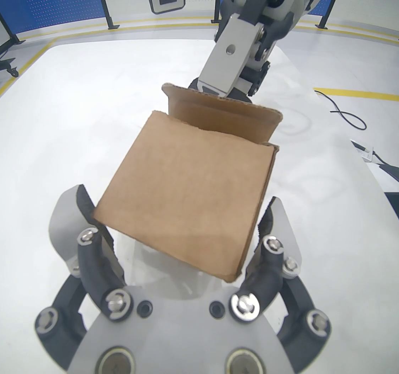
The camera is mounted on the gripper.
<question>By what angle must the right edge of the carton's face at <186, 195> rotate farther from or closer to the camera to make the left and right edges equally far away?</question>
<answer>Turn it 2 deg closer to the camera</answer>
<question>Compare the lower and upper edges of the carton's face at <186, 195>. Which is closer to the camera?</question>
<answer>Lower</answer>
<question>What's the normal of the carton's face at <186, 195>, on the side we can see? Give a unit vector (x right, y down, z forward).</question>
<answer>[0.09, -0.48, -0.87]</answer>
